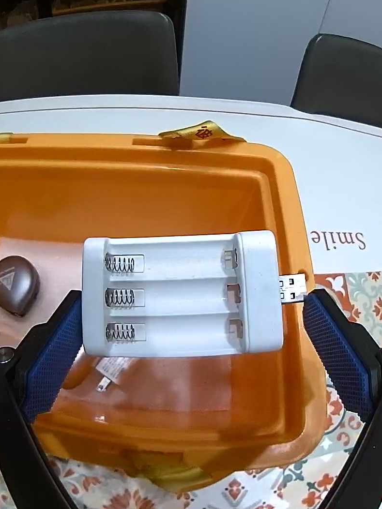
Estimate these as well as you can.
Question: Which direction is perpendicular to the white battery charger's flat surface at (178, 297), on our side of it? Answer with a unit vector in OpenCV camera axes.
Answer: x=0.04, y=-0.18, z=-0.98

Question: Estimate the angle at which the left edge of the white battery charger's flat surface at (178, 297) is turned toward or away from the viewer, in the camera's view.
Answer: 0 deg.

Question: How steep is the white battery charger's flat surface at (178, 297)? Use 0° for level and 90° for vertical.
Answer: 16 deg.

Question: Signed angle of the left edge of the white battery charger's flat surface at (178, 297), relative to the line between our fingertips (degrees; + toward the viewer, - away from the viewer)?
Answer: 3

